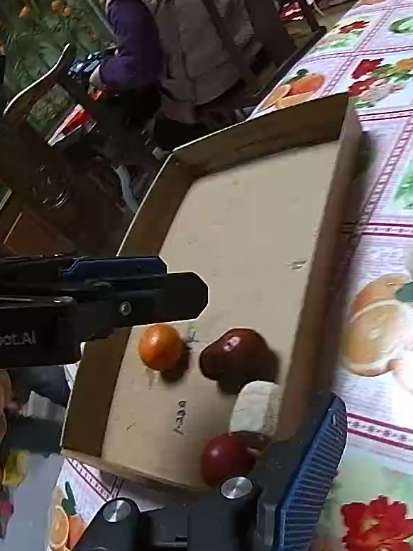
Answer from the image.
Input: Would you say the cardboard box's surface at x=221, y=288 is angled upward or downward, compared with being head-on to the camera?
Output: Upward
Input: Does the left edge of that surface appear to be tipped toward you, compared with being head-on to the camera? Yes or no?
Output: No
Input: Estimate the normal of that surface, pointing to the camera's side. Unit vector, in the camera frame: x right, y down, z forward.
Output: [-0.62, -0.54, -0.57]
